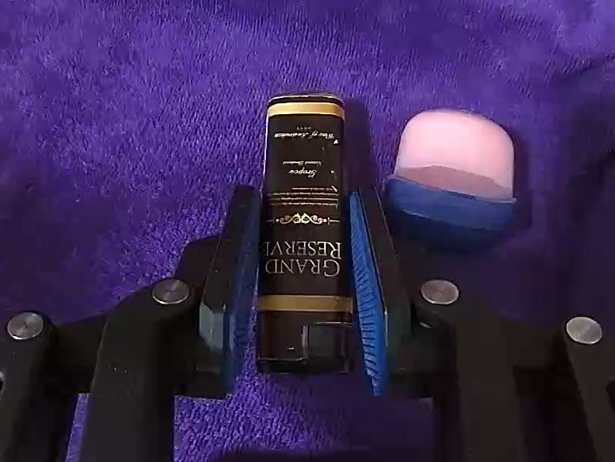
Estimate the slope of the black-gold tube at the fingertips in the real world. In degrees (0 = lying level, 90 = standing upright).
1 degree
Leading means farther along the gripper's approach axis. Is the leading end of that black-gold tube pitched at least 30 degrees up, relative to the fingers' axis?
yep
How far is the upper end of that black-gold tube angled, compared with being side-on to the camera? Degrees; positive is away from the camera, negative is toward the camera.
14
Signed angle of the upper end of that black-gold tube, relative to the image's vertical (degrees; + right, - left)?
2
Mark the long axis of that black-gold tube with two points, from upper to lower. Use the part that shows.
(308, 94) and (301, 372)
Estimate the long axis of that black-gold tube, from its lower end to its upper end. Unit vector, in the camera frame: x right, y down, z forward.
(0.03, -0.97, 0.23)
